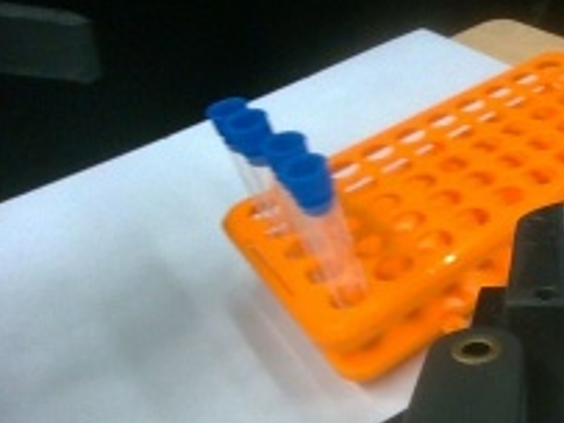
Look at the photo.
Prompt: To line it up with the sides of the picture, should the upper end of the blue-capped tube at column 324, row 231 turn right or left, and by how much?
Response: turn it 20° right

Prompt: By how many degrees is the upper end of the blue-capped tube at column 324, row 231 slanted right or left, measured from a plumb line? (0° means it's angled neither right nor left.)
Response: 3° right

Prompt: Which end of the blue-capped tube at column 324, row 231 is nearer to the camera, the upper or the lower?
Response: the upper end

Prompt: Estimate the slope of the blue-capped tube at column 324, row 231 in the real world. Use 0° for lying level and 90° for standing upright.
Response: 85°

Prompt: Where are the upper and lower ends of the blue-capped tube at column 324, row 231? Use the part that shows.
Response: column 297, row 155 and column 351, row 304

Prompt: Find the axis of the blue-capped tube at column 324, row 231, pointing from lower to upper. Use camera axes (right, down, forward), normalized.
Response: [-0.28, -0.75, -0.60]

